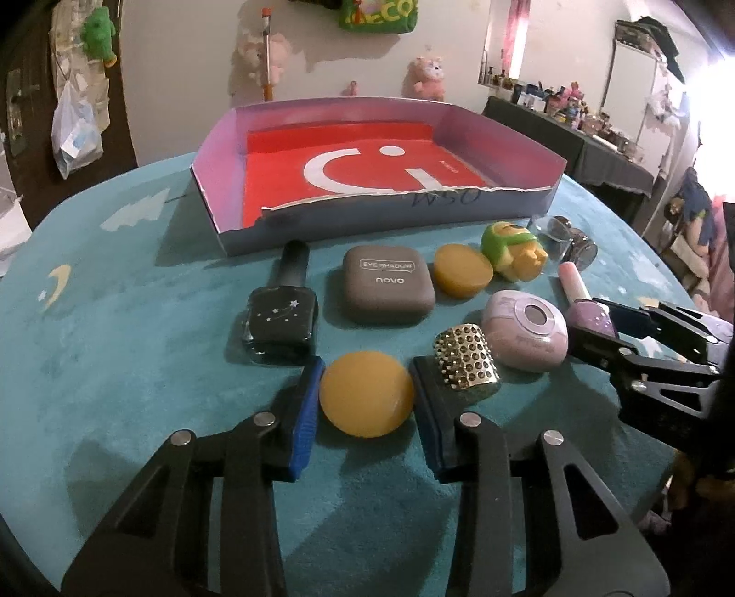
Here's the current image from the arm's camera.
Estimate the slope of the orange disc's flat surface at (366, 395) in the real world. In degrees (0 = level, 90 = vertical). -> 7 degrees
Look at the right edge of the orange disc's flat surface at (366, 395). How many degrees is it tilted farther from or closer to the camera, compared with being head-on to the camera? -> Farther by 2 degrees
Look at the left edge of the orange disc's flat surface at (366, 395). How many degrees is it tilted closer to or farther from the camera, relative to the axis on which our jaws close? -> Closer by 1 degree
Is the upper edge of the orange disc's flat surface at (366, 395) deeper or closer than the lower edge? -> Deeper
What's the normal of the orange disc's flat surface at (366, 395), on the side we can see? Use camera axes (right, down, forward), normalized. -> x=0.03, y=-0.57, z=-0.82
